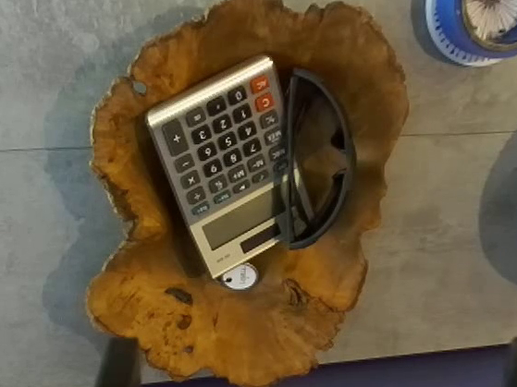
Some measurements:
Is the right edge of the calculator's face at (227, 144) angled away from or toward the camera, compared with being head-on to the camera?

away

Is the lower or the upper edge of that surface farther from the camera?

the lower edge

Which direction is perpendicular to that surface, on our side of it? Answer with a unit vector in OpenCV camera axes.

x=0.47, y=0.34, z=-0.81

